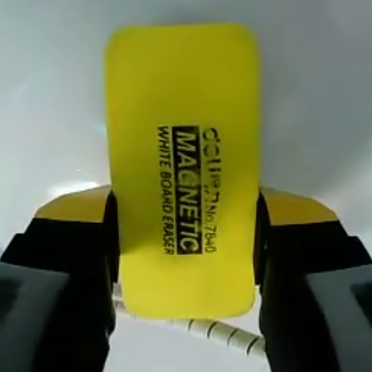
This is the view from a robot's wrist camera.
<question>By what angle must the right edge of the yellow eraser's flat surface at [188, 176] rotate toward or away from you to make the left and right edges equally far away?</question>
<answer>0 deg</answer>
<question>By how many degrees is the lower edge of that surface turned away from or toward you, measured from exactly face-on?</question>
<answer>17 deg away from me</answer>
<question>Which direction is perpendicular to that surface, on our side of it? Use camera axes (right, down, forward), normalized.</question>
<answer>x=-0.01, y=0.32, z=-0.95</answer>
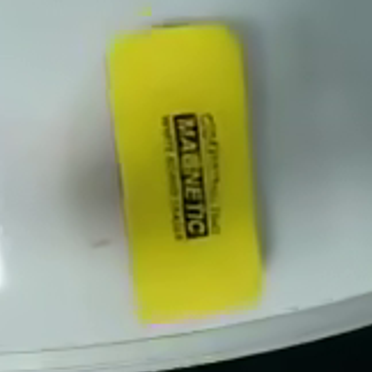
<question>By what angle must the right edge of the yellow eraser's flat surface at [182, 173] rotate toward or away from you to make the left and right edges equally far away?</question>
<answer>Turn it 6 deg toward me</answer>
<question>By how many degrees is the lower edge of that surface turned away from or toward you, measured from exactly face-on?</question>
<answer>7 deg away from me</answer>
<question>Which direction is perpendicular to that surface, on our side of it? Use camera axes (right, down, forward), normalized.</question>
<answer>x=0.11, y=0.15, z=-0.98</answer>
